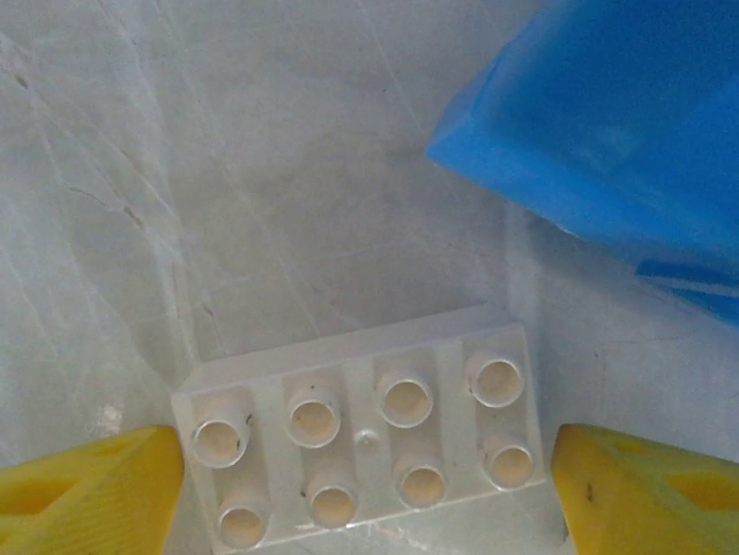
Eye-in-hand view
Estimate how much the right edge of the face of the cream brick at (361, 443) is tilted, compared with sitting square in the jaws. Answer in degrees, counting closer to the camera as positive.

-3

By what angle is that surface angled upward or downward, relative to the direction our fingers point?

24° up

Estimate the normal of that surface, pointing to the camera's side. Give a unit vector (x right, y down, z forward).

[0.06, 0.02, -1.00]

